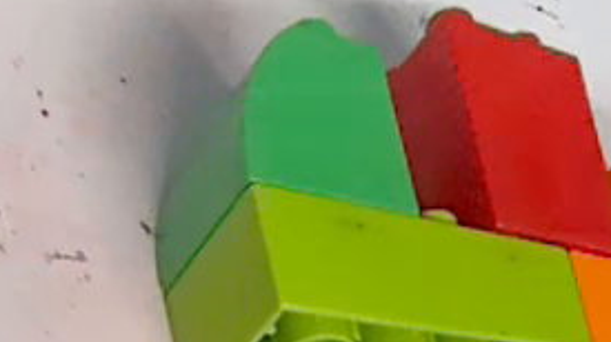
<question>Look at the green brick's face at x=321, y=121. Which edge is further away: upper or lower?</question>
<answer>The upper edge</answer>
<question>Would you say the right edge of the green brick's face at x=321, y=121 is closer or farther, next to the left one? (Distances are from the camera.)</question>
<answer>Farther</answer>
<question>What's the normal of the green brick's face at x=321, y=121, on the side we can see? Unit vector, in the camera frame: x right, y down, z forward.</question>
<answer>(0.45, -0.55, -0.71)</answer>
